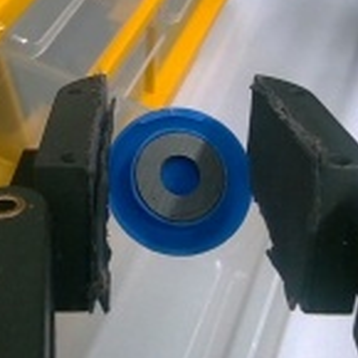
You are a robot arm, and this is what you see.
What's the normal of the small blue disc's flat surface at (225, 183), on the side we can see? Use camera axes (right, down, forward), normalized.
(0.10, -0.14, -0.99)
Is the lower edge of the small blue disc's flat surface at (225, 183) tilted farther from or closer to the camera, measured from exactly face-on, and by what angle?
8 degrees closer
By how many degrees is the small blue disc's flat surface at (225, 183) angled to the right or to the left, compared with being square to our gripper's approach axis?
1 degree right
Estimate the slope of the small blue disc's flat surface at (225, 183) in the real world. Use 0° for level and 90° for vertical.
18 degrees
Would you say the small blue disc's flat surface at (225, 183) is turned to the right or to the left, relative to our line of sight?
right
